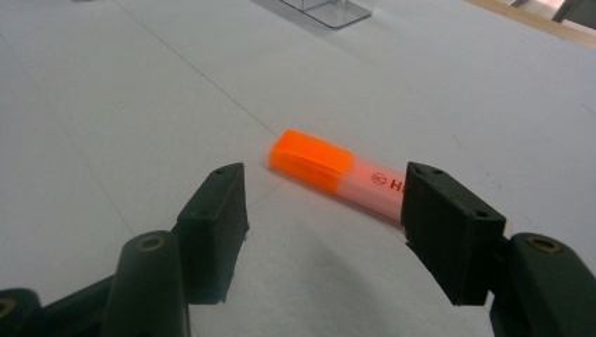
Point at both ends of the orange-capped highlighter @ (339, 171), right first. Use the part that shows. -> (407, 200) and (273, 144)
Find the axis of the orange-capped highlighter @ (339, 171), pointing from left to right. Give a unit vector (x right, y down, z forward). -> [0.90, 0.38, -0.22]
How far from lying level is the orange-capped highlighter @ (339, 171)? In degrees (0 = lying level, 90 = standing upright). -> 0 deg
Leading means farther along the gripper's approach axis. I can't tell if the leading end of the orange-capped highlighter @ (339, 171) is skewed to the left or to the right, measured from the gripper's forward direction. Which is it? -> left
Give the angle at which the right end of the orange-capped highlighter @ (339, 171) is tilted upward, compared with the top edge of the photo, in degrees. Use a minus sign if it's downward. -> -22
